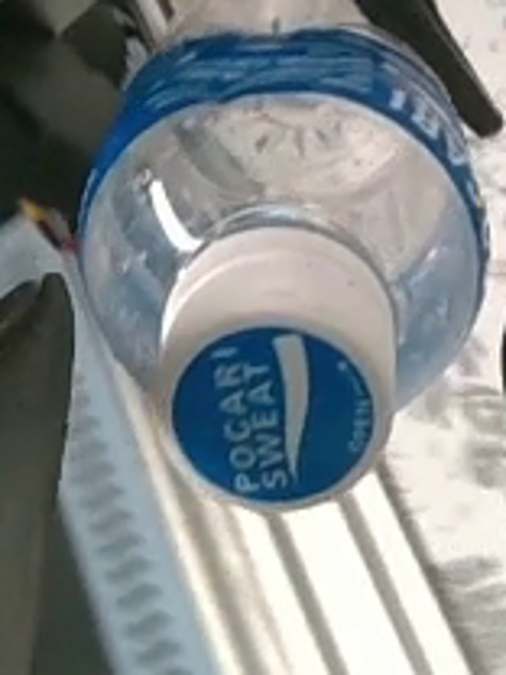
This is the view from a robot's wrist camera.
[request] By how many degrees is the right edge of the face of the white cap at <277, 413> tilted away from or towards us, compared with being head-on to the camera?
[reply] 3 deg towards
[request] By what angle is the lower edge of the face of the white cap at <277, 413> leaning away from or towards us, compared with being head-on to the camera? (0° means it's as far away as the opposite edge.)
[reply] 28 deg away
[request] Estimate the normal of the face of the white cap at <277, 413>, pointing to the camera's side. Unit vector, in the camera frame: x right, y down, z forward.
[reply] [-0.06, 0.41, -0.91]
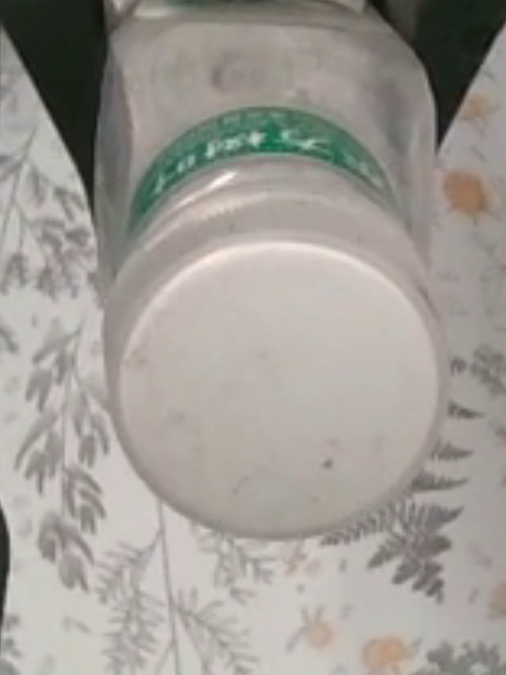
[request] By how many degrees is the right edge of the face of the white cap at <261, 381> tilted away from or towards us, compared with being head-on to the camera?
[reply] 3 deg away
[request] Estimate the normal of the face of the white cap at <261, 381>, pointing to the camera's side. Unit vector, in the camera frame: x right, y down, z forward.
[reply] [0.04, 0.35, -0.94]
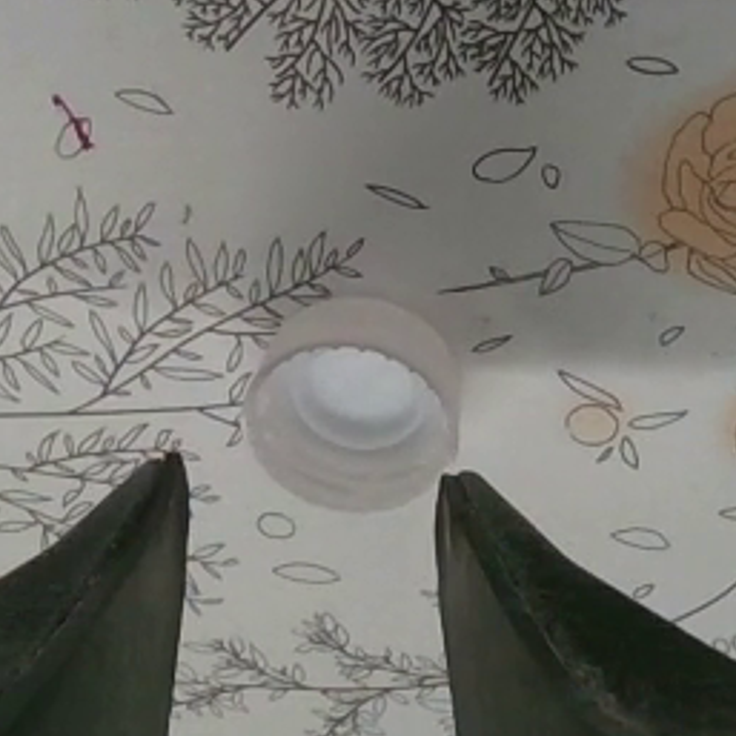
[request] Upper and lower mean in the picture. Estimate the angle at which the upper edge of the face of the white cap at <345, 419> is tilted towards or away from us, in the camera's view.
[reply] 33 deg towards
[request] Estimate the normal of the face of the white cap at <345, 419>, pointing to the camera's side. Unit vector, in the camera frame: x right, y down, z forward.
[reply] [-0.05, 0.50, -0.87]
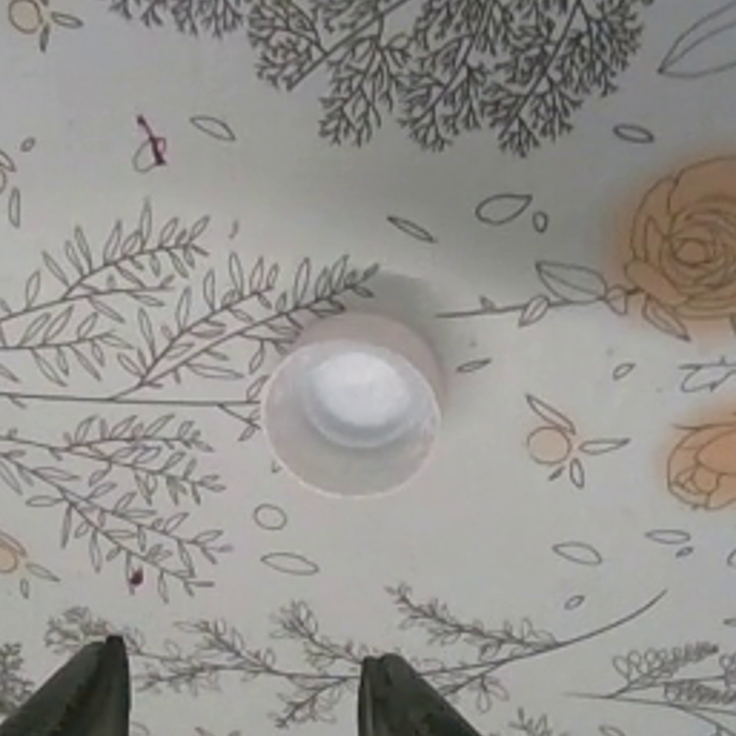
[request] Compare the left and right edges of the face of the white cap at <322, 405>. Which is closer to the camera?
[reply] right
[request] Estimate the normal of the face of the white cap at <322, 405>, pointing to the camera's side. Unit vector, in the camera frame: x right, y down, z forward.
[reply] [-0.16, 0.19, -0.97]
